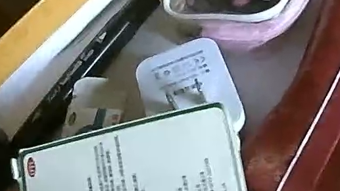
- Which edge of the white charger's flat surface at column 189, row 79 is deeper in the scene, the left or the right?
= The left edge
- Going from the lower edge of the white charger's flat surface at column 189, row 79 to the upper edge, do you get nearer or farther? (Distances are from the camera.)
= Farther
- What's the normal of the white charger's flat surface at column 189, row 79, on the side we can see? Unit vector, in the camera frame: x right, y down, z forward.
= (-0.30, -0.47, -0.83)
